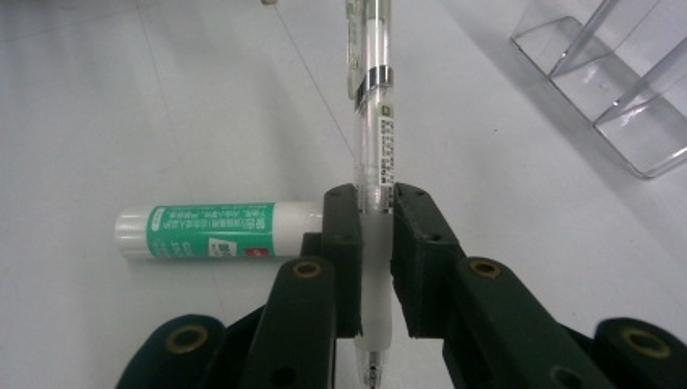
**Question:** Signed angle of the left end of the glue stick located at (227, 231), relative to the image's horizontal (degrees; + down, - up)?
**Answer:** 2

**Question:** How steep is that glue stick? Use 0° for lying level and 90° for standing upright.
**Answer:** 0°.

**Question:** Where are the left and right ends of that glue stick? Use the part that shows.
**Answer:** (115, 234) and (322, 229)

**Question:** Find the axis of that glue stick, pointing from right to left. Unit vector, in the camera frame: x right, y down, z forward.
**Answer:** (-1.00, 0.03, -0.02)

